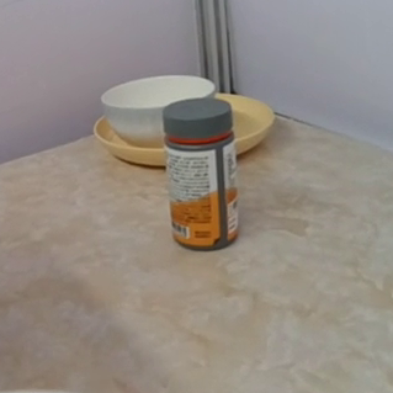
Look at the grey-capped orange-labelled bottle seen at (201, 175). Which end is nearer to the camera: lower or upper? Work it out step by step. Ends: upper (197, 99); lower (203, 249)
Axis, lower to upper (right, down, forward): [-0.03, -0.91, -0.42]
Result: upper
